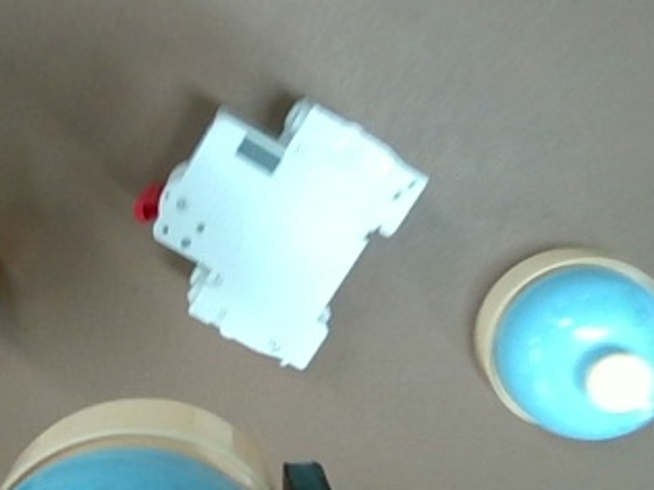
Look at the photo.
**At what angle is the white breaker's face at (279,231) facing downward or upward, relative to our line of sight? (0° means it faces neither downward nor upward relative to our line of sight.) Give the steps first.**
Normal (right, down, forward): [0.12, 0.25, -0.96]
Result: 13 degrees downward

